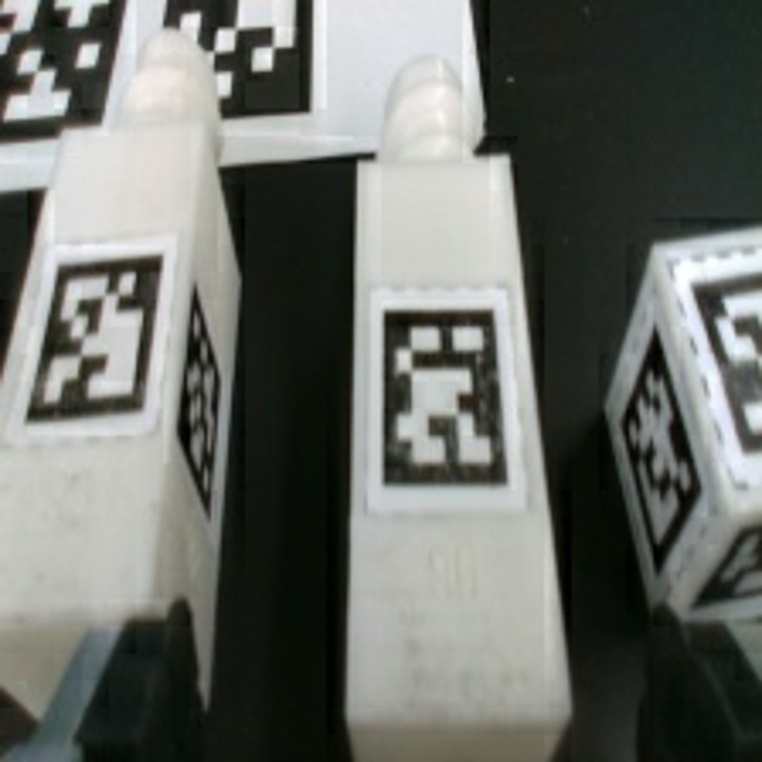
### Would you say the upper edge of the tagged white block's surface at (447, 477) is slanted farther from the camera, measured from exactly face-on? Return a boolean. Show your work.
Normal (right, down, forward): [-0.03, -0.58, -0.82]
Result: true

